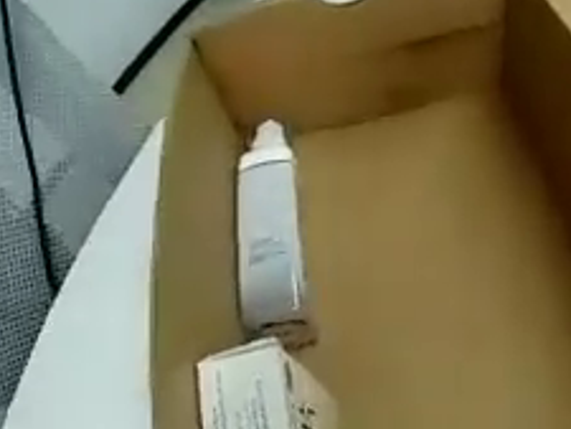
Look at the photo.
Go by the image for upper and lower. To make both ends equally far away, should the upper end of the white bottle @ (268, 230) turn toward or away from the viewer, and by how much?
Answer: turn it toward the viewer by 36°
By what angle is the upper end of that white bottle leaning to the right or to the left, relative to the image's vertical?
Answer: left by 2°
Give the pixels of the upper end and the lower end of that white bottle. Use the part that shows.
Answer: (266, 120) and (275, 339)
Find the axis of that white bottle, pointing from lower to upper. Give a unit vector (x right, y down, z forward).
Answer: (-0.05, -0.81, 0.59)
